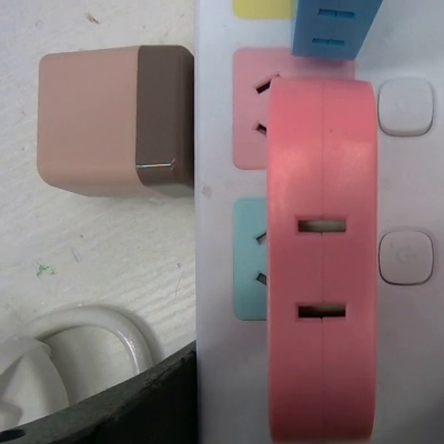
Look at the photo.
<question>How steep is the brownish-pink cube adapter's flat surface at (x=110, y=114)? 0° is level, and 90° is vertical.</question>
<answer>5 deg.</answer>
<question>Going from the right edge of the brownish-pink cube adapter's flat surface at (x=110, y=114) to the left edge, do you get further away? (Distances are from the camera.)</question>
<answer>Yes.</answer>
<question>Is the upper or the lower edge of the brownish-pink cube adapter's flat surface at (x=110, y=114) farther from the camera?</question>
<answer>The upper edge.</answer>
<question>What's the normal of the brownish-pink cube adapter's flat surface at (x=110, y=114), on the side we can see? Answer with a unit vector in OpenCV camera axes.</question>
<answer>[-0.38, -0.10, -0.92]</answer>
